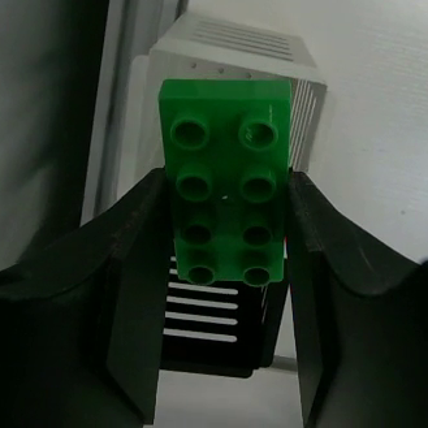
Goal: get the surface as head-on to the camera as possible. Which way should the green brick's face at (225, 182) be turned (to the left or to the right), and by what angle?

turn it 4 deg right

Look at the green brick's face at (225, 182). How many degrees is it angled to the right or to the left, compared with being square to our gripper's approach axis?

1 deg left

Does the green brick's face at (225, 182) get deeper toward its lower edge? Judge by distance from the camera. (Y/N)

Y

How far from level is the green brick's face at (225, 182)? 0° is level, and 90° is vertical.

10 deg

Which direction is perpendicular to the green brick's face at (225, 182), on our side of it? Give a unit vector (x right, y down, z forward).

(-0.08, 0.65, -0.76)

